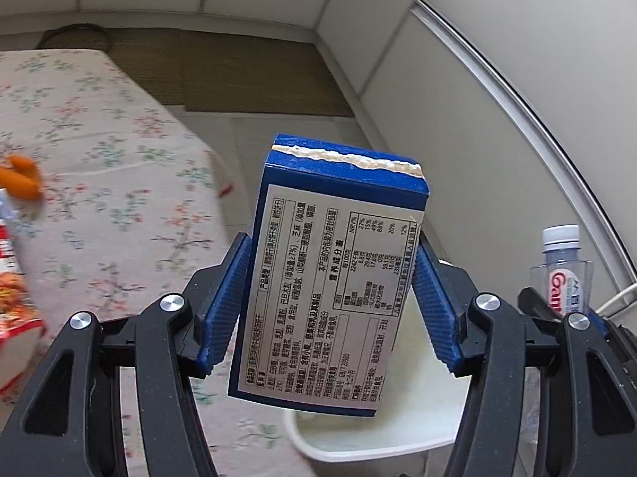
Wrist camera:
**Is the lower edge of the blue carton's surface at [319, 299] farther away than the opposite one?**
yes

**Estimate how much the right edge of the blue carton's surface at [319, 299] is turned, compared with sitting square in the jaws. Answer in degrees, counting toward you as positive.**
-5

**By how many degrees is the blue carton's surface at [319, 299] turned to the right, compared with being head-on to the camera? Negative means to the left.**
4

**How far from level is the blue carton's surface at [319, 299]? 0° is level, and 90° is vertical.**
40 degrees

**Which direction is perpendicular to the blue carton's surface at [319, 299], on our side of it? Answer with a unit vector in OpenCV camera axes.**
(0.06, 0.13, -0.99)

